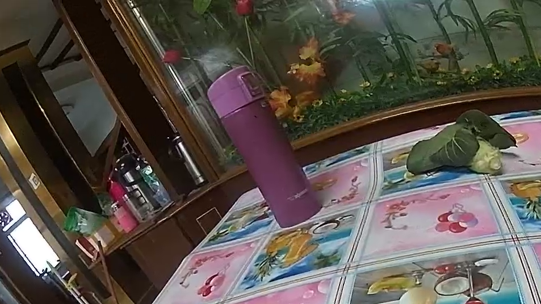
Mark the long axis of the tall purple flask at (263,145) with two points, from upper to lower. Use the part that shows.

(226,72) and (300,222)

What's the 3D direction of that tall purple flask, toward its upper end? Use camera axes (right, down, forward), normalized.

[-0.42, -0.89, -0.15]

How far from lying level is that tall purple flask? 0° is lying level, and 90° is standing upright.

87 deg

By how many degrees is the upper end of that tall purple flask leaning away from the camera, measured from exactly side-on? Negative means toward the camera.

-7

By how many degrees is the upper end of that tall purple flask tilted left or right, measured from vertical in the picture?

left by 26 deg

